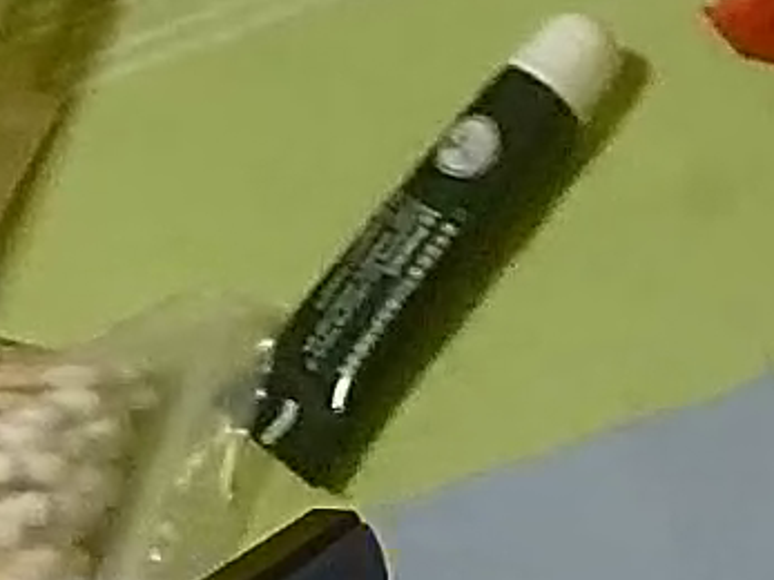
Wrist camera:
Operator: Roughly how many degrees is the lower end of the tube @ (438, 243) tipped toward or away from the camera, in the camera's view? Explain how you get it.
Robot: Ends: lower (273, 460); upper (609, 28)
Axis, upper to lower (right, down, forward): [-0.62, 0.78, -0.09]
Result: 8 deg toward
